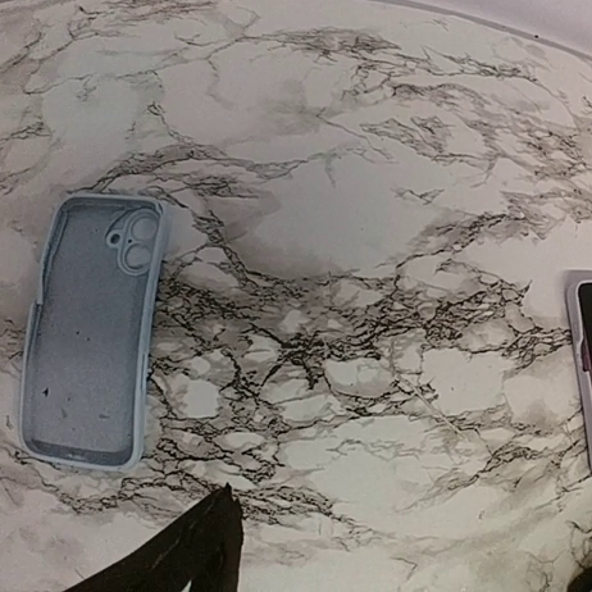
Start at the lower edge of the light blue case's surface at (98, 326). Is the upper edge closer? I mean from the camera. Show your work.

Normal (right, down, forward): x=0.07, y=-0.27, z=-0.96
Result: no

